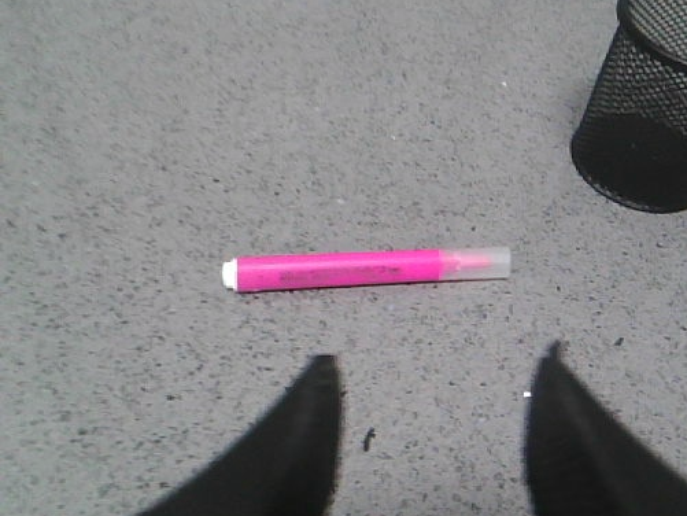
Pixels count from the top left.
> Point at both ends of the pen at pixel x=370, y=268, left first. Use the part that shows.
x=222, y=275 and x=510, y=262
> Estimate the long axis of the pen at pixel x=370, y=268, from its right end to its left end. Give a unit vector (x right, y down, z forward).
(-1.00, 0.04, -0.08)
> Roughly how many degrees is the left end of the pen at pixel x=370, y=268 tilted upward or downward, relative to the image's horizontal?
downward by 3°
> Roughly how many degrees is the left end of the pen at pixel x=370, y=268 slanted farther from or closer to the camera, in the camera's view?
closer to the camera by 7°
